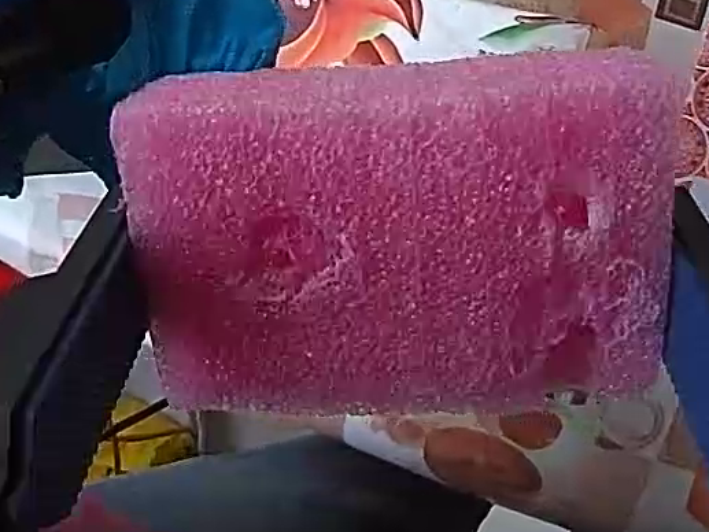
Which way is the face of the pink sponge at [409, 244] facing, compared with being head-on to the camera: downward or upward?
Down

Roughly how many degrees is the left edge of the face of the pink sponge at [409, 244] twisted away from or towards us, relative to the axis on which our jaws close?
Away by 4 degrees

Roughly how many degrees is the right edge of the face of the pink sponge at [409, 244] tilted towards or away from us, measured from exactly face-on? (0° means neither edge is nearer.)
Towards by 3 degrees

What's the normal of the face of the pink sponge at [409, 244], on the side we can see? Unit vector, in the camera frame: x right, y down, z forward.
x=-0.11, y=0.43, z=-0.90

